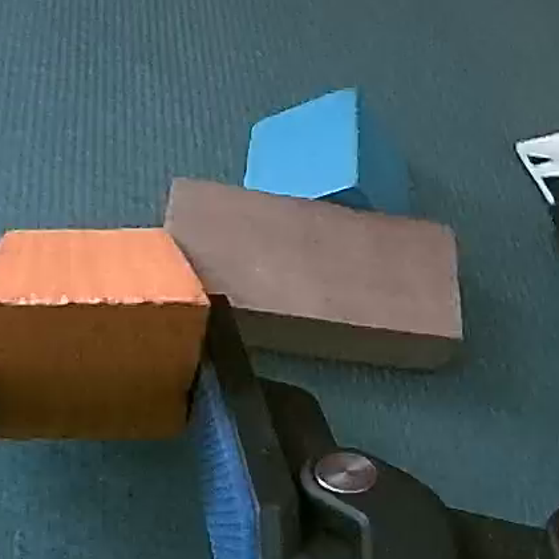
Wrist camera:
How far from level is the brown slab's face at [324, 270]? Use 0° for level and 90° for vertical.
9°
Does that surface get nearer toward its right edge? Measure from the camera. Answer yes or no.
No
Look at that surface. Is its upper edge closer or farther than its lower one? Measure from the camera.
Farther
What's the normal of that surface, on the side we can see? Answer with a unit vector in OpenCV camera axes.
(0.25, -0.40, -0.88)
